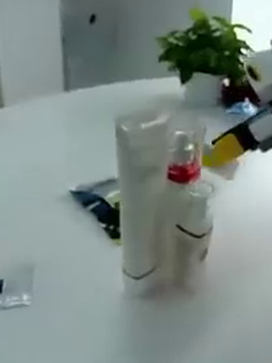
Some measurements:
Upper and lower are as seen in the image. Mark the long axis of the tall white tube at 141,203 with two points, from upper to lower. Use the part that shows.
142,112 and 140,294
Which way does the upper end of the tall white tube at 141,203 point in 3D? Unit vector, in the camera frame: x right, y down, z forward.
[0.00, -0.89, -0.46]
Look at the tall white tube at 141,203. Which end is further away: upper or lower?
lower
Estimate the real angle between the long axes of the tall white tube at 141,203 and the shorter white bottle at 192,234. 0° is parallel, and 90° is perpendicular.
4 degrees
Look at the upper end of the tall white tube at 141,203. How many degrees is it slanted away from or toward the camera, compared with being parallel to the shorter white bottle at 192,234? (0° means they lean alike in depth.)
toward by 4 degrees
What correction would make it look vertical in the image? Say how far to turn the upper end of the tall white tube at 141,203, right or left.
turn it left by 1 degree
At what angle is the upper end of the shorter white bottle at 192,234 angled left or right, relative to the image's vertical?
right by 6 degrees
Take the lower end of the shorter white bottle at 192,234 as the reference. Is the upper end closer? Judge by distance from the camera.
yes
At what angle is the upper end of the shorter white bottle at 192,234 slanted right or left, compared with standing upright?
left by 4 degrees
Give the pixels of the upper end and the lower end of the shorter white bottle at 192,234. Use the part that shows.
197,181 and 185,288
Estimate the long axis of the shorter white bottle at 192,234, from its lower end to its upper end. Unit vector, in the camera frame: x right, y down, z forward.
[-0.02, -0.92, -0.40]
